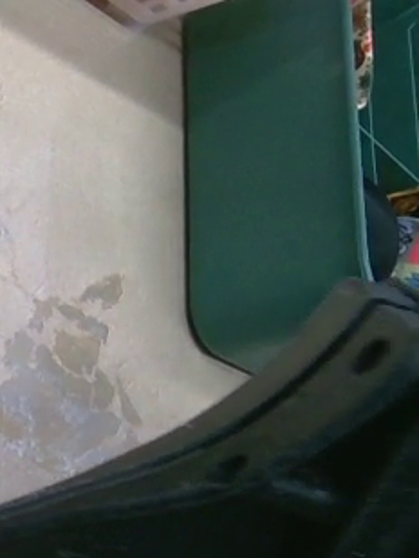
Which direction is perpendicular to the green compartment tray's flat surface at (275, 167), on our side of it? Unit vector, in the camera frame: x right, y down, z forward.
x=-0.62, y=-0.31, z=-0.72
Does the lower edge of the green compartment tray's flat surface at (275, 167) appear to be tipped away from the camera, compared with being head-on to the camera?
No
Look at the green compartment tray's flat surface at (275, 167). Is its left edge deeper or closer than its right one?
Deeper
